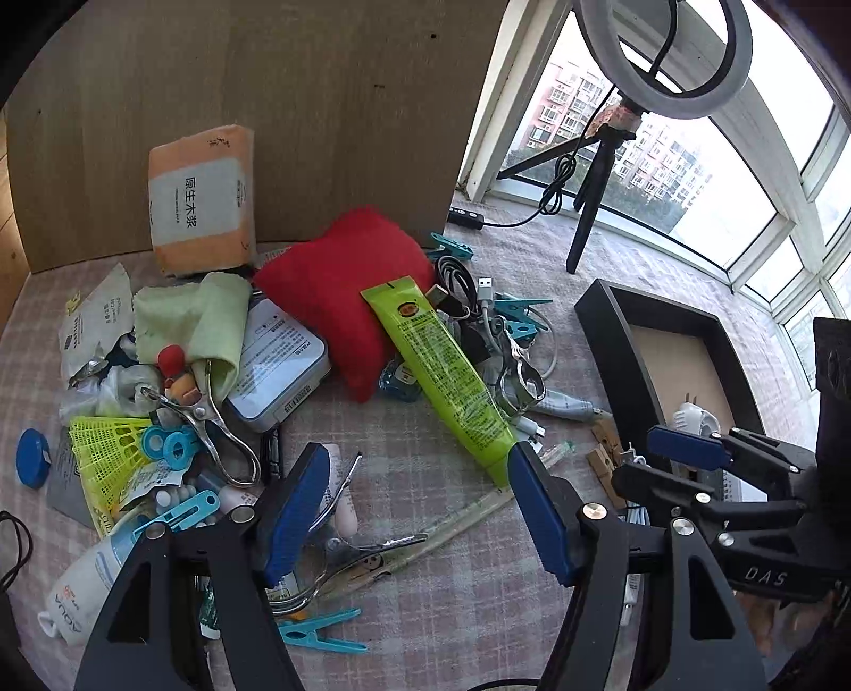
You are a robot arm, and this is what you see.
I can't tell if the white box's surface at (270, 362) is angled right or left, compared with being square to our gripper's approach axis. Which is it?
Right.
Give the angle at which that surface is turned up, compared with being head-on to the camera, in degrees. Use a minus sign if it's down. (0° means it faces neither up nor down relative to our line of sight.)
30
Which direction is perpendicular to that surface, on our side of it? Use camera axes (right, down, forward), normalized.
(0.14, -0.53, -0.83)
